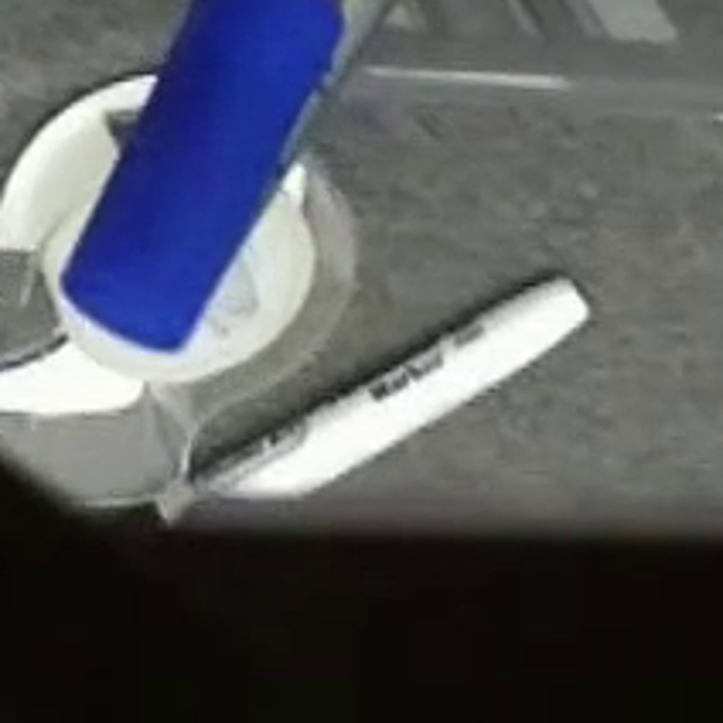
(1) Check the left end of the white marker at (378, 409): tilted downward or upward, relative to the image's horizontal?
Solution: Down.
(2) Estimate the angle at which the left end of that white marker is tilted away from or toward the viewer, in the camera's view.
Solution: 3 degrees away.
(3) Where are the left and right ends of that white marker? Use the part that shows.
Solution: (174, 519) and (584, 297)
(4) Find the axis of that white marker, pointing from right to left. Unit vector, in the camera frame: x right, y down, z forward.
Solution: (-0.87, 0.49, 0.05)
